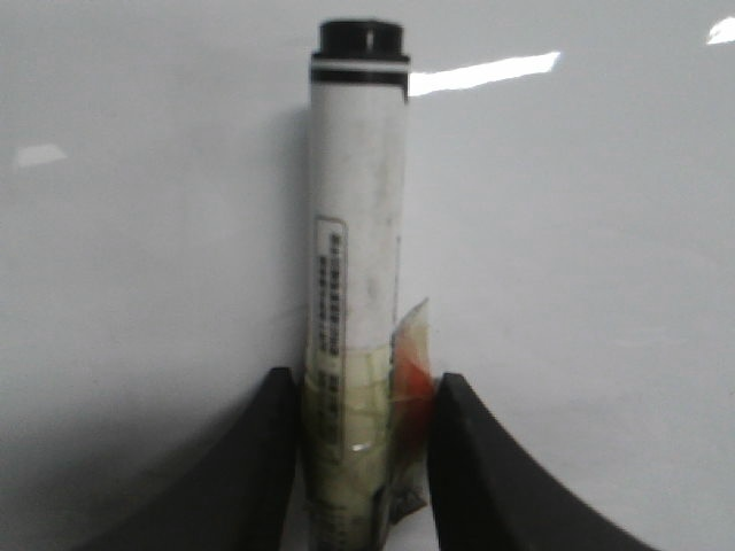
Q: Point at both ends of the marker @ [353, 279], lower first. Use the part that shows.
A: [338, 550] and [367, 20]
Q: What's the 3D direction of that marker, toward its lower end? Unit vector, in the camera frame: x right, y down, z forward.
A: x=-0.06, y=0.93, z=0.35
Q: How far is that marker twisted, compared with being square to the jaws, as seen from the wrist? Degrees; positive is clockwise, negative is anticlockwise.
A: 1
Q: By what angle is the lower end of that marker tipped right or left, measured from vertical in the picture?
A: 3 degrees left
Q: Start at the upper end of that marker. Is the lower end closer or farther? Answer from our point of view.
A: Farther
